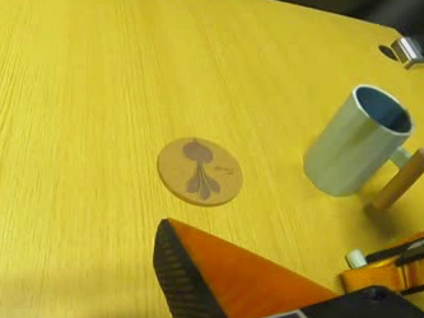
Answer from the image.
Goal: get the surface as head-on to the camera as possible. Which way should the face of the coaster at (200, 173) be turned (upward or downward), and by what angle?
turn it 40° downward
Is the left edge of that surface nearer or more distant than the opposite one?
nearer
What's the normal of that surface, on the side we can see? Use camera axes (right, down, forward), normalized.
x=0.39, y=-0.62, z=-0.68
